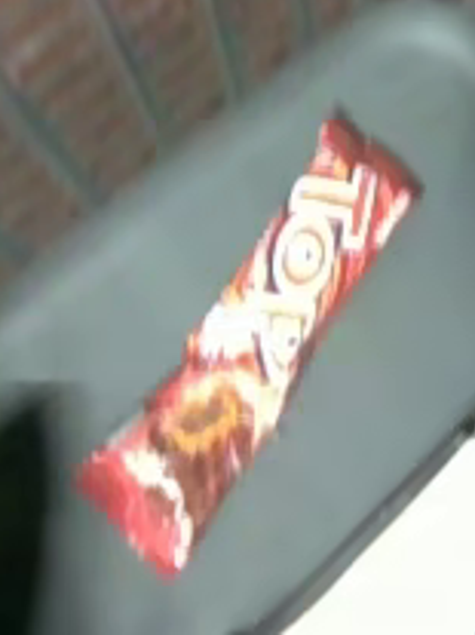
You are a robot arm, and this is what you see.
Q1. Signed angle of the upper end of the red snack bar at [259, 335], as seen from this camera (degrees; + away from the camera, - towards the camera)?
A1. 2

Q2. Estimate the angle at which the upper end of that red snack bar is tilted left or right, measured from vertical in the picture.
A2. Right by 34 degrees

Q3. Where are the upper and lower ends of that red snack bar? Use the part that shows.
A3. [385, 147] and [119, 544]

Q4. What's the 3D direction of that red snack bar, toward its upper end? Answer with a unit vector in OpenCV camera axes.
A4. [0.57, -0.82, 0.04]

